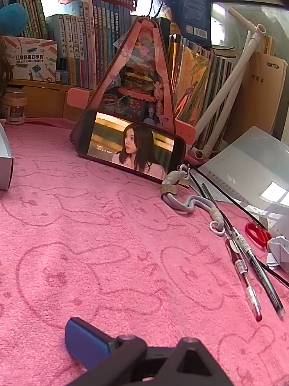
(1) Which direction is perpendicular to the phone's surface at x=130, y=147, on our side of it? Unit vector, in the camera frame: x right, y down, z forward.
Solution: (0.13, -0.06, -0.99)
